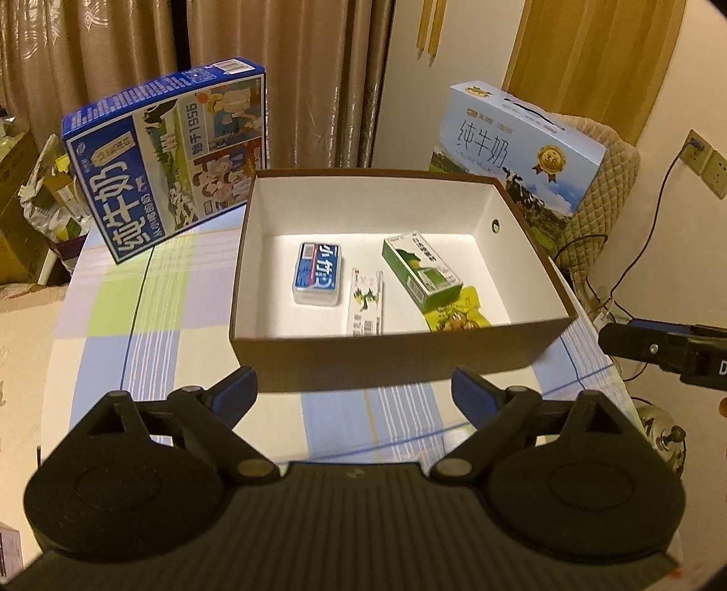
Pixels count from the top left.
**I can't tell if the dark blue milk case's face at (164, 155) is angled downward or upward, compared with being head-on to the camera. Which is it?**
Downward

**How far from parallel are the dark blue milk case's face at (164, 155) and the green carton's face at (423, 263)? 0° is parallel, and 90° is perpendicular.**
83 degrees

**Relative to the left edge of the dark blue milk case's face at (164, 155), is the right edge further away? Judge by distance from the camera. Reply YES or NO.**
YES

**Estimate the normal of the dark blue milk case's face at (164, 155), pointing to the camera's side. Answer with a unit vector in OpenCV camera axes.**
(0.64, 0.66, -0.38)

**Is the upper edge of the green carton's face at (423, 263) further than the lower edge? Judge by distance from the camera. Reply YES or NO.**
YES

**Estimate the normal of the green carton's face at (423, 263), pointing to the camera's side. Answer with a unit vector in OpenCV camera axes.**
(0.06, -0.66, -0.75)

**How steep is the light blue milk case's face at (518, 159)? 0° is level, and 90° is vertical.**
89 degrees

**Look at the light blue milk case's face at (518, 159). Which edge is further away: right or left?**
The left edge

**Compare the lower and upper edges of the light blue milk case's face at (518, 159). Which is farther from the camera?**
The lower edge

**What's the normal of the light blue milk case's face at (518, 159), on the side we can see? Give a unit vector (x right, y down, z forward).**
(-0.67, 0.54, -0.52)

